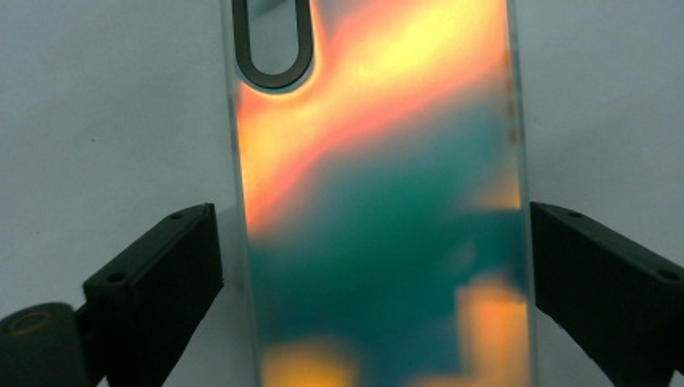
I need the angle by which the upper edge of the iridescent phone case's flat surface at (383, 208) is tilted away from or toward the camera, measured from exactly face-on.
5° toward
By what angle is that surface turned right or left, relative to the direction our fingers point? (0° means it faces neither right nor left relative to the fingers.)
1° left
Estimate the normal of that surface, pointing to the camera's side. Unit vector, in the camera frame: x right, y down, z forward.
[-0.01, 0.04, -1.00]
